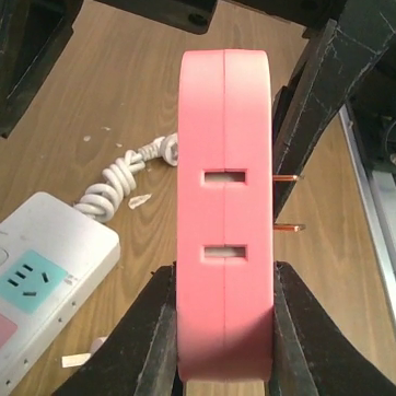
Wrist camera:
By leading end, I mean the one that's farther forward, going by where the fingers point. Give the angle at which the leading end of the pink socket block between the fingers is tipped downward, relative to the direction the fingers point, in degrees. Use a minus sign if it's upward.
-58

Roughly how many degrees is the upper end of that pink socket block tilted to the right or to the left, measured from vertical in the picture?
0 degrees

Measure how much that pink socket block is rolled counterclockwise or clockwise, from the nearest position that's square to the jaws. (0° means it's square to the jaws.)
clockwise by 1 degree

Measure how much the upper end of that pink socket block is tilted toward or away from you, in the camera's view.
toward me by 3 degrees

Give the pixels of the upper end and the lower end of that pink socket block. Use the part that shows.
(x=225, y=50) and (x=224, y=380)

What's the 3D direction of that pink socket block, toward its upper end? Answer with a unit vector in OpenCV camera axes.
(0.01, -1.00, -0.03)

